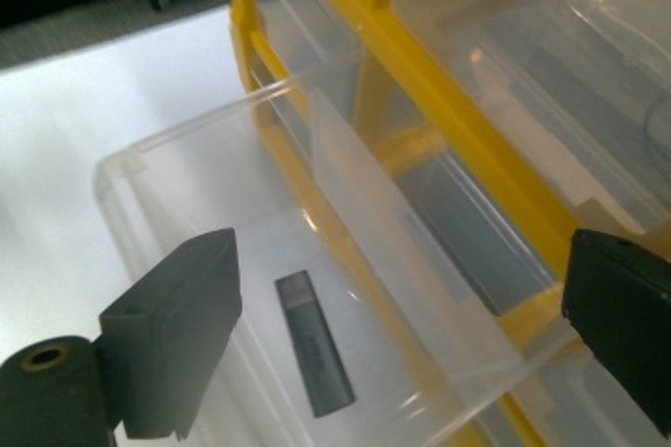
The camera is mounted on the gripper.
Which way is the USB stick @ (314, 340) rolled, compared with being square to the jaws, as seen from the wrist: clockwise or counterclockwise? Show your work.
Ends: upper (290, 275); lower (339, 409)
Axis, lower to upper (right, down, forward): (-0.36, -0.85, 0.37)
Fingers: (0.06, -0.31, 0.95)
Result: CCW
